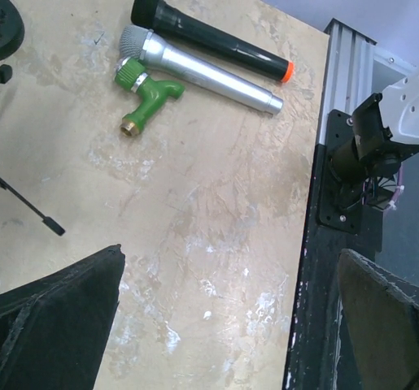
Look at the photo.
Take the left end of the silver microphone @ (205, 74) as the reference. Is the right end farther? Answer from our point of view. yes
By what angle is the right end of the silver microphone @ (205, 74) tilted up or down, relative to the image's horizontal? down by 24°
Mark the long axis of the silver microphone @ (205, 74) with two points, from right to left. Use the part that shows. (281, 108) and (121, 37)
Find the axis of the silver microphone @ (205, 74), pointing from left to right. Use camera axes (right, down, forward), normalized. x=0.92, y=0.30, z=0.25
